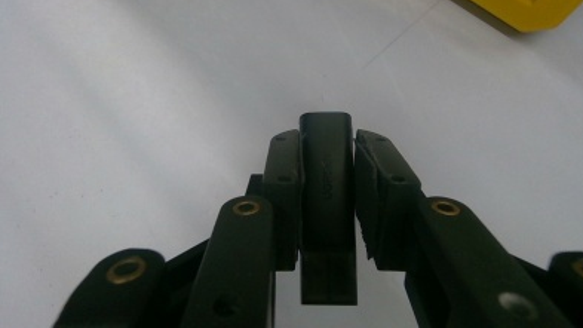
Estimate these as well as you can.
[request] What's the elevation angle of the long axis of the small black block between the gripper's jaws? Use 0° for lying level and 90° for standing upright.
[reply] 8 degrees.
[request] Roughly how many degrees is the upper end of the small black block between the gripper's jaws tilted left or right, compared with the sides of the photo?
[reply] Left by 1 degree.
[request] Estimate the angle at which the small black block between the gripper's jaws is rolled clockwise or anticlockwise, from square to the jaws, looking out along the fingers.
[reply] 0 degrees.
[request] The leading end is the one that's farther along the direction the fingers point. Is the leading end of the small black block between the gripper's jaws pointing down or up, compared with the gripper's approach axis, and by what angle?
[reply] Up by 56 degrees.
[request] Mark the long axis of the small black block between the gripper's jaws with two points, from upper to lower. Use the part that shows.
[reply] 326,112 and 329,305
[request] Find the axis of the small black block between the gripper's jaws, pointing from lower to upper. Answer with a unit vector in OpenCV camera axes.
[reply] (0.01, -0.97, 0.23)
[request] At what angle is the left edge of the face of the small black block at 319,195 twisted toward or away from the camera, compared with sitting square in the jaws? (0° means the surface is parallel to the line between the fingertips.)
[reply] Away from the camera by 1 degree.
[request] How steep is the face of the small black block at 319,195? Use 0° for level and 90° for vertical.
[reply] 9 degrees.
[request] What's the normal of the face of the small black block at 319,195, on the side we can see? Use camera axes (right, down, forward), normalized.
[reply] (-0.05, -0.23, -0.97)
